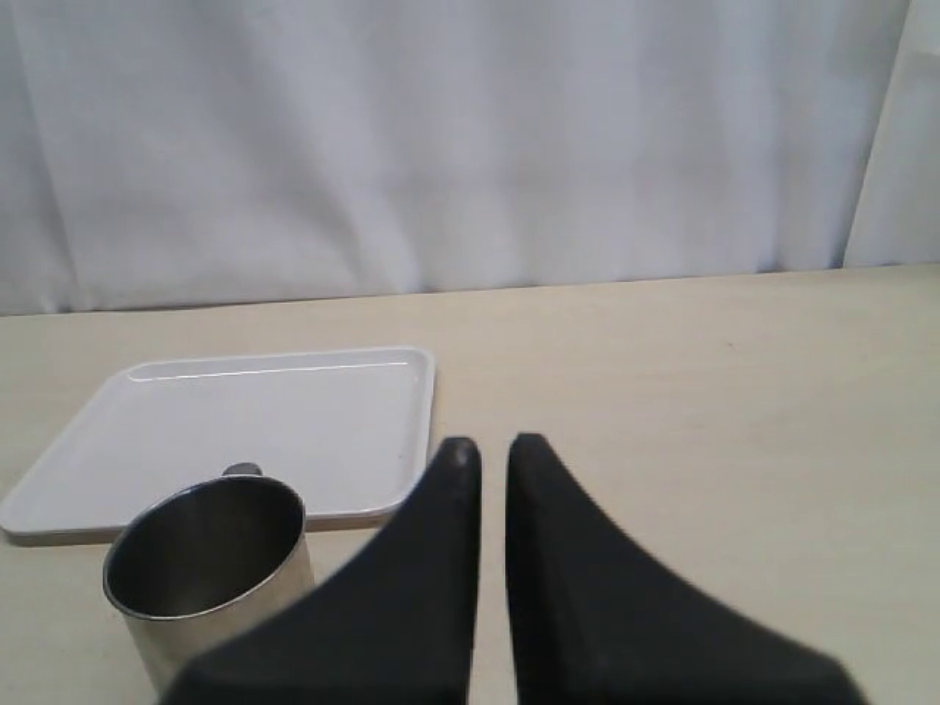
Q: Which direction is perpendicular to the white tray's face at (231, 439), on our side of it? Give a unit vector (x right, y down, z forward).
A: (-0.07, -0.87, -0.48)
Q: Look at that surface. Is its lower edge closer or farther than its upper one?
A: Closer.
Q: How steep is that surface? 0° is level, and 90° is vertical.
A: 0°.
